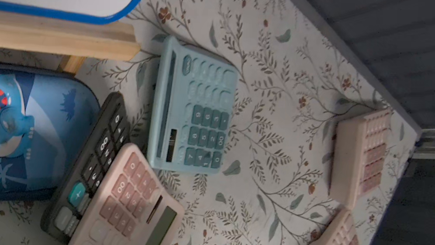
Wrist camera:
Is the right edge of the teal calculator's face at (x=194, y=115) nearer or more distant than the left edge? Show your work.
Normal (right, down, forward): (0.85, 0.01, -0.52)
Result: more distant

